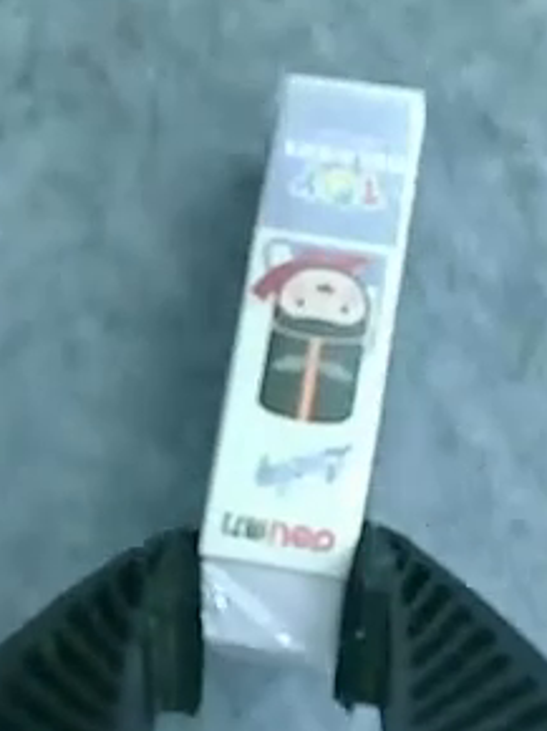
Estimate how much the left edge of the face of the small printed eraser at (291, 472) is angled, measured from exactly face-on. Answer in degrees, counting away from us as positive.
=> 5
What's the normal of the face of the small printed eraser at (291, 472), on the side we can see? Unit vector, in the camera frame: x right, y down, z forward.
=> (-0.10, 0.07, -0.99)
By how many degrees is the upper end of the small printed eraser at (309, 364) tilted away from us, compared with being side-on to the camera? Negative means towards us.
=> -2
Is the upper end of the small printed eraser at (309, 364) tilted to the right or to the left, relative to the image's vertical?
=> right
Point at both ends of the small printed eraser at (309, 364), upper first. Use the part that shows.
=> (360, 80) and (258, 651)
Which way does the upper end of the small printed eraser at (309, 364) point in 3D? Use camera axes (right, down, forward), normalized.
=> (0.18, -0.98, -0.04)
